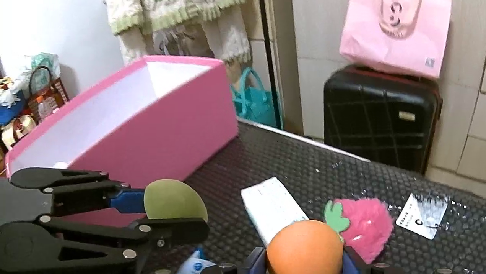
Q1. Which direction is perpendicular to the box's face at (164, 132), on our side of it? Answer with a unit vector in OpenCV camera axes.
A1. [0.75, 0.26, -0.62]

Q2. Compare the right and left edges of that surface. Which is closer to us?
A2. left

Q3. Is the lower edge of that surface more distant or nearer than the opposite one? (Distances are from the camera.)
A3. more distant

